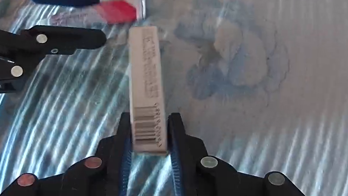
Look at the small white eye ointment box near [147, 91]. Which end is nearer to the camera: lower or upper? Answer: Lower.
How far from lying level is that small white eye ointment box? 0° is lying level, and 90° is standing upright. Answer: 3 degrees.
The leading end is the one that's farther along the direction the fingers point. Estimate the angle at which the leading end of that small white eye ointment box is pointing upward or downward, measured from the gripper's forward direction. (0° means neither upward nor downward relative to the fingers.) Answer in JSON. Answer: {"direction": "up", "degrees": 45}
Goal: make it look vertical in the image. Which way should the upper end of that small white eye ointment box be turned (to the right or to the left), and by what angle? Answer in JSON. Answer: {"turn": "right", "degrees": 4}
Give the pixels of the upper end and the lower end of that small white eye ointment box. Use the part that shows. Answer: [143, 25] and [151, 156]
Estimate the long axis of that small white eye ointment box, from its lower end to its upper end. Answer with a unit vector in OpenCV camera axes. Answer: [-0.11, -0.94, 0.34]
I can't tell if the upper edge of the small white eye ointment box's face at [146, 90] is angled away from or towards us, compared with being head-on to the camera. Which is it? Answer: Away.
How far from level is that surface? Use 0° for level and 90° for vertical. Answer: 8 degrees.
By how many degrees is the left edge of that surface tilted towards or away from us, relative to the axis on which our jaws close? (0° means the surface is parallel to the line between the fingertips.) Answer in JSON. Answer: {"direction": "away", "degrees": 6}
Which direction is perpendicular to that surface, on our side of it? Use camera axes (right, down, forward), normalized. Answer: [-0.01, -0.34, -0.94]
